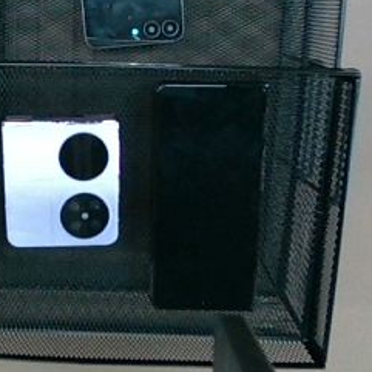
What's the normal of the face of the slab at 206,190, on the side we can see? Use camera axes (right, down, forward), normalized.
x=0.18, y=0.33, z=-0.93
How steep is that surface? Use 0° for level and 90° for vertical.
2 degrees
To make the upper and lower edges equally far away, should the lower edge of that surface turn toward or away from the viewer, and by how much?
turn it toward the viewer by 20 degrees
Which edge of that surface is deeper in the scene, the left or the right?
right
